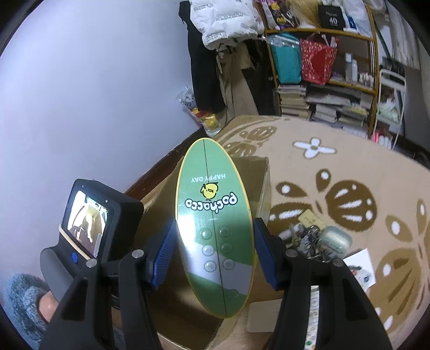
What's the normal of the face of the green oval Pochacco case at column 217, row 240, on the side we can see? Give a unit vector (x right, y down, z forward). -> x=-0.09, y=-0.37, z=-0.92
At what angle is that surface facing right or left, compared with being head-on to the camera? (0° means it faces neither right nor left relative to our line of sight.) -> left by 4 degrees
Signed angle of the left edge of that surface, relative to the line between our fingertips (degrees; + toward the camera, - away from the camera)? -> -5
